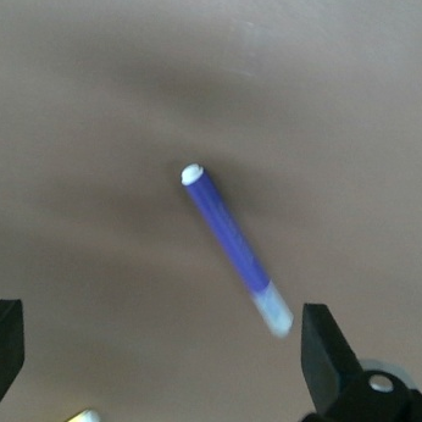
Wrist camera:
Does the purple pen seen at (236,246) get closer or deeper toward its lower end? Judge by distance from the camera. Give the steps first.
Ends: lower (289,333); upper (187,166)
Axis, upper to lower (right, down, forward): x=0.48, y=0.78, z=0.40
Result: Deeper

